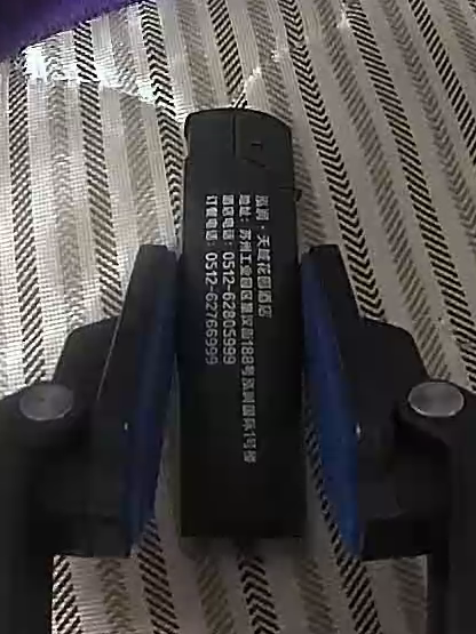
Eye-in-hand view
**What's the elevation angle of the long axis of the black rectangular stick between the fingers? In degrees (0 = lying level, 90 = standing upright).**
2°.

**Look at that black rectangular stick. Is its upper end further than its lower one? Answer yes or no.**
Yes.

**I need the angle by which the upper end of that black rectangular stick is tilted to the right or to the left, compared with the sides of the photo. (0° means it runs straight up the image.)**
Left by 2°.

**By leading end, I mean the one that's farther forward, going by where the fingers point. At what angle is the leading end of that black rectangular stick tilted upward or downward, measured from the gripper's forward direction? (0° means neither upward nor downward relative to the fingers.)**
Up by 44°.

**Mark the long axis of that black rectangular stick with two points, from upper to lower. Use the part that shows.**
(234, 106) and (245, 543)

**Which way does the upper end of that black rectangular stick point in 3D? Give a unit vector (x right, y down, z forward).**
x=-0.02, y=-0.98, z=0.22

